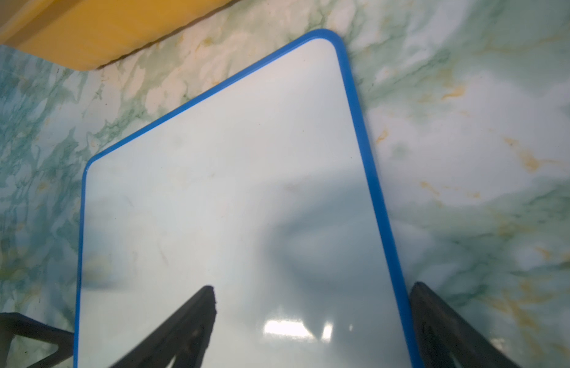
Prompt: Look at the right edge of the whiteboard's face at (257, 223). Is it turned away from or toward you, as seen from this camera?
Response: Toward

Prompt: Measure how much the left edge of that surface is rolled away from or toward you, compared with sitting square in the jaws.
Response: Away by 21 degrees

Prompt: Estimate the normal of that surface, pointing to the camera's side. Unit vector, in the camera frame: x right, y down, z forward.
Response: [-0.45, -0.12, -0.89]

